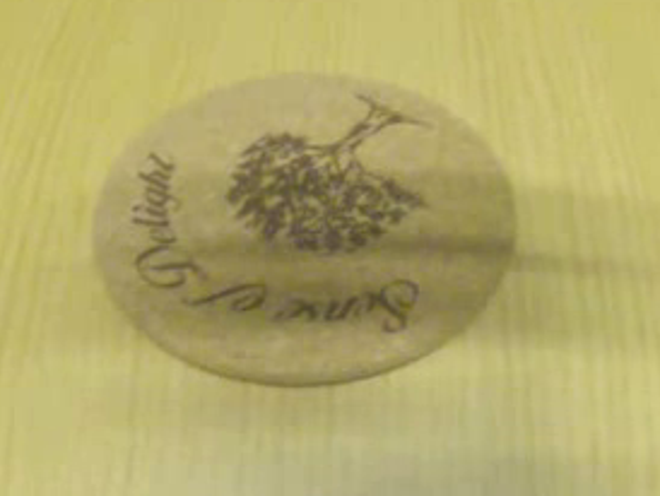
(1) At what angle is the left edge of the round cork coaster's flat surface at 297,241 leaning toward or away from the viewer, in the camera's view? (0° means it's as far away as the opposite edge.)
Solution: 4° away from the viewer
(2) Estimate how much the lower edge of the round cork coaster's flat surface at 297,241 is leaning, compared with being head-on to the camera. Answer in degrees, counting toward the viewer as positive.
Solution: 34
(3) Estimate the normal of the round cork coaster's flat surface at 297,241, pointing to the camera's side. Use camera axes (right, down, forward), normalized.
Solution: (-0.02, -0.54, -0.84)
